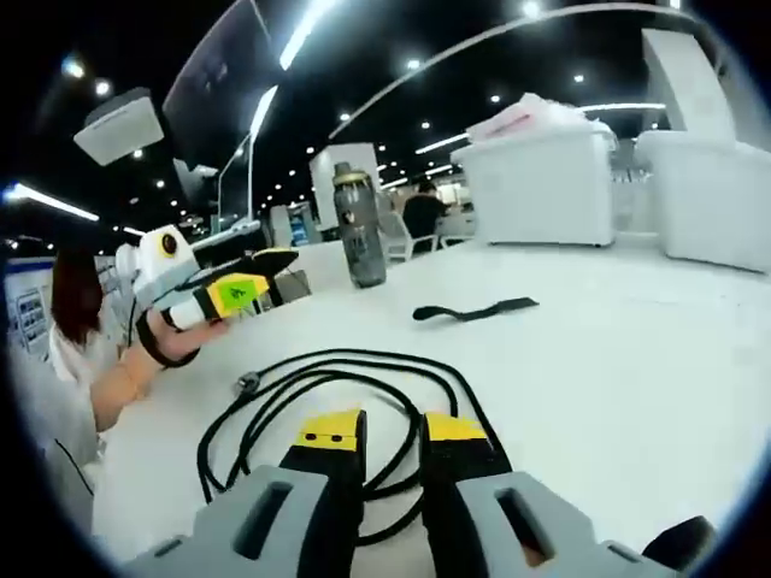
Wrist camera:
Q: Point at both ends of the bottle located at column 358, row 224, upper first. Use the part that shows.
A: column 346, row 161 and column 371, row 286
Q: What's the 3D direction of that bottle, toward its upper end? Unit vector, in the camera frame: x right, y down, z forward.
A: (-0.20, -0.96, -0.20)
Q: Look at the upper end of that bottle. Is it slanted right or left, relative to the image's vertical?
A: left
